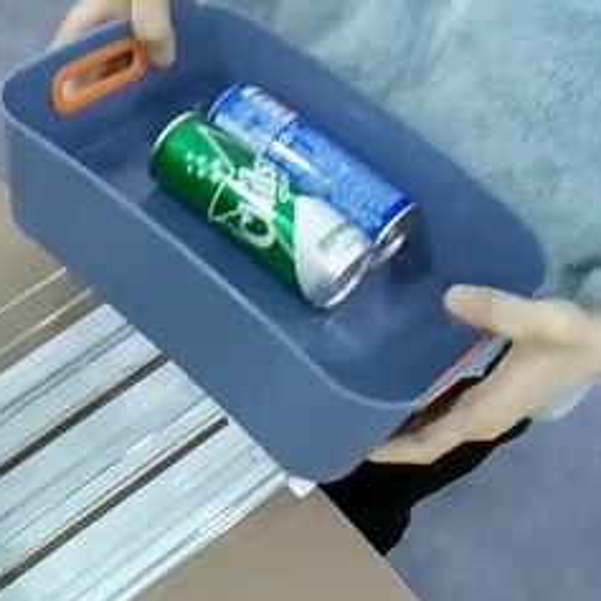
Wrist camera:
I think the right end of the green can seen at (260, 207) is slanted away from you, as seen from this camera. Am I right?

no

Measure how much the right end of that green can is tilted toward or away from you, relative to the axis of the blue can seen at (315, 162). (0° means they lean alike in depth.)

0 degrees

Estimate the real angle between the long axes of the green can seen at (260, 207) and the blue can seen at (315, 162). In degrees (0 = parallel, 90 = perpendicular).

1 degree

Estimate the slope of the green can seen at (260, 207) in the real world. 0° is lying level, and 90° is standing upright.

1 degree

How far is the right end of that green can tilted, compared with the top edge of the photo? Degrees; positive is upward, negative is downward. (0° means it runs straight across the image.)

-37

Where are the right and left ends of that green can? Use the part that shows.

(358, 284) and (160, 135)

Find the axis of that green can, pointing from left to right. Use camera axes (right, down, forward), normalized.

[0.75, 0.62, -0.24]

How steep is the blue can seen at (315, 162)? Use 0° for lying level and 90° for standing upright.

0 degrees

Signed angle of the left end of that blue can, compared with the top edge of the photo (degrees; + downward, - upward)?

-35

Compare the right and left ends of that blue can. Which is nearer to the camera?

the right end

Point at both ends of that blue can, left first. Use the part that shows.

(218, 97) and (410, 232)

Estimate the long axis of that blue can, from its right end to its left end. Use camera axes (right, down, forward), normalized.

[-0.76, -0.60, 0.24]

